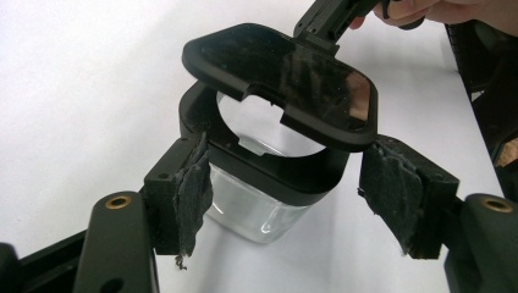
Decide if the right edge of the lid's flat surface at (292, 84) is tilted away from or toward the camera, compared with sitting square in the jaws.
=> away
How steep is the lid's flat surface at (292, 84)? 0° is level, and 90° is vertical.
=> 9°
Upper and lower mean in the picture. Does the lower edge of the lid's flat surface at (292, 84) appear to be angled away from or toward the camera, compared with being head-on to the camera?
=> toward
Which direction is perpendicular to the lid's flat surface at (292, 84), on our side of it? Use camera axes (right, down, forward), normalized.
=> x=0.26, y=-0.65, z=-0.71
